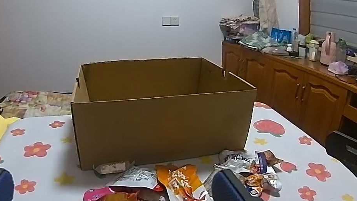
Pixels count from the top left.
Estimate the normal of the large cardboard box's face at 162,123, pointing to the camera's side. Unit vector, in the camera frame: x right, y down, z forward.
x=0.32, y=0.42, z=-0.85

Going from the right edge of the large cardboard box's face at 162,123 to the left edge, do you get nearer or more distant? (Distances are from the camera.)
nearer

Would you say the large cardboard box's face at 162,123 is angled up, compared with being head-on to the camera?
no

